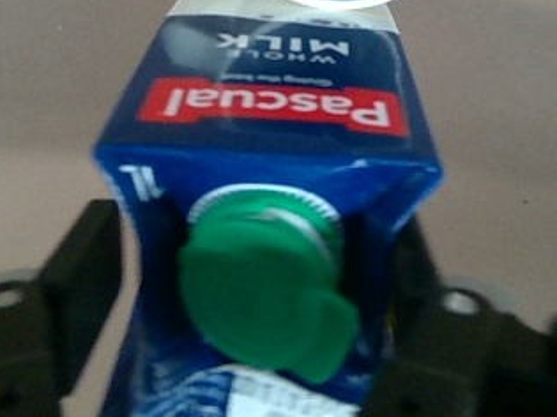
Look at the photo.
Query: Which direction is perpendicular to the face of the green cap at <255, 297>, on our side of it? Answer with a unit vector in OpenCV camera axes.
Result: [-0.17, 0.49, -0.86]
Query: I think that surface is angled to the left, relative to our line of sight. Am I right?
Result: Yes
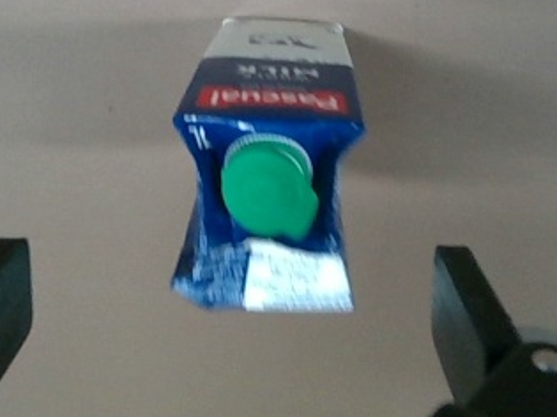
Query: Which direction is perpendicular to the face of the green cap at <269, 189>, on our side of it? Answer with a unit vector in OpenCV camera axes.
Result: [-0.07, 0.39, -0.92]
